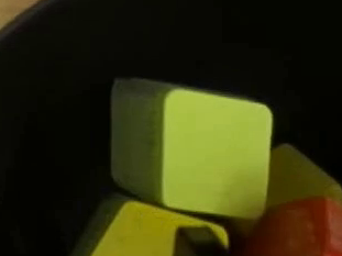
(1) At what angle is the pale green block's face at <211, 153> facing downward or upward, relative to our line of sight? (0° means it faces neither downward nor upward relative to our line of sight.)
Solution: 6° down.
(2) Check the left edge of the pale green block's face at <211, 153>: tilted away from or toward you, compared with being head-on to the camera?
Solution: Toward.
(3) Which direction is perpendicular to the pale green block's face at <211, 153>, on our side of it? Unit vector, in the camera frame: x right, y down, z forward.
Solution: [0.41, 0.07, -0.91]
